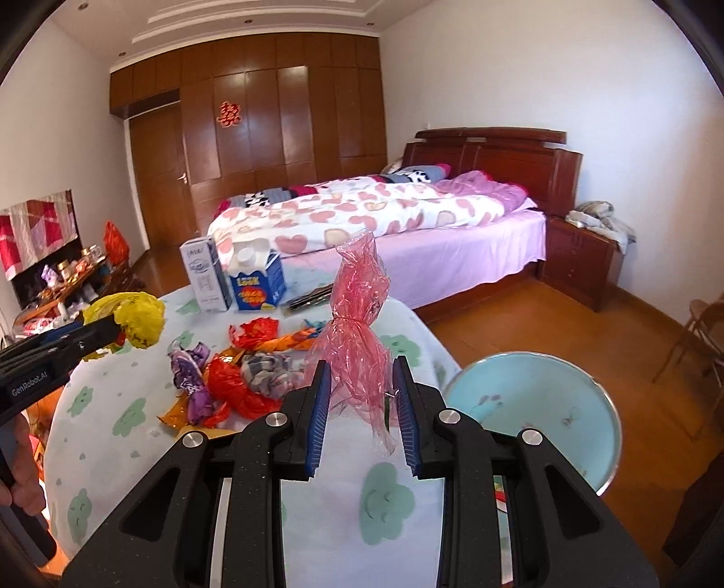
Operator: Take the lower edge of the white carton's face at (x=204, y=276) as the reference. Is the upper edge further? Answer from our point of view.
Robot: no
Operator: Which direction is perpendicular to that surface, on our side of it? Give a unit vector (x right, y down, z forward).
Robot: [0.13, 0.46, -0.88]
